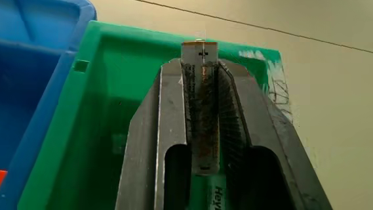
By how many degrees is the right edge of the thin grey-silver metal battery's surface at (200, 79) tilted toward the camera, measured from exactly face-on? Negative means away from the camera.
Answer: -5
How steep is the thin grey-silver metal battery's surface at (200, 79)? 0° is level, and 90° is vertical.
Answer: 35°
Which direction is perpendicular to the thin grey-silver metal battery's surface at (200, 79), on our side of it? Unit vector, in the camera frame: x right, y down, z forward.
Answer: x=0.04, y=0.13, z=-0.99
